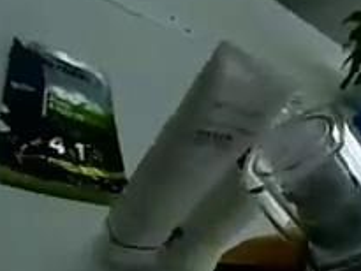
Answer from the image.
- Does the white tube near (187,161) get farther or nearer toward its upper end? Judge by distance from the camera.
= nearer
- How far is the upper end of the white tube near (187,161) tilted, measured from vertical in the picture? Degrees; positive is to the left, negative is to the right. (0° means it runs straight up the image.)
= -37
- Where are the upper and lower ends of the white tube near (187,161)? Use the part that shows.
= (267,62) and (115,262)
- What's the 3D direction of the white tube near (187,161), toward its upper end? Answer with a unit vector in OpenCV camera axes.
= [0.52, -0.67, -0.54]
